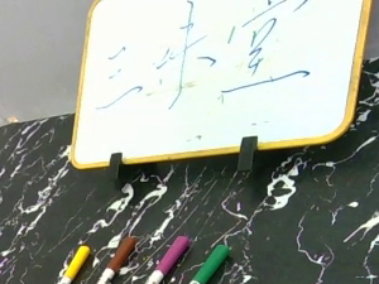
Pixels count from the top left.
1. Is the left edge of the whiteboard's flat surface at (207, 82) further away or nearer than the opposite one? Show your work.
Normal (right, down, forward): [-0.47, -0.32, -0.82]
Result: further away
